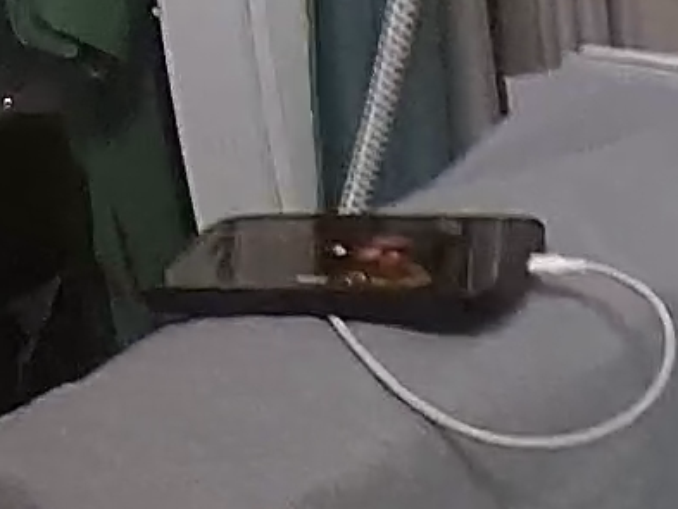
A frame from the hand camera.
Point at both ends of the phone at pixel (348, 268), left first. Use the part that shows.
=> (155, 266) and (544, 274)
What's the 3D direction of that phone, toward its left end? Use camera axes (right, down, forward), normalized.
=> x=-0.91, y=-0.04, z=0.41
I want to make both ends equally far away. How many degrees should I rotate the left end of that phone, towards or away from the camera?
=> turn it towards the camera by 24°
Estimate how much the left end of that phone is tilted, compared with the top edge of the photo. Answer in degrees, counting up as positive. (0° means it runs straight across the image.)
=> 1
